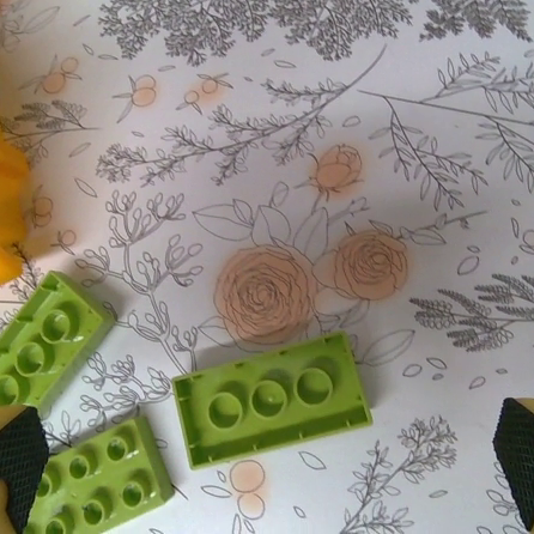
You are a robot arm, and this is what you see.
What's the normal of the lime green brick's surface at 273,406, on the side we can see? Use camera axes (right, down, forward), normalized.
x=-0.22, y=-0.22, z=-0.95
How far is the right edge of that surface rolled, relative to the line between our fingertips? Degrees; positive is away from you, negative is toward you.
-13
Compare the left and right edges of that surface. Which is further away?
the left edge
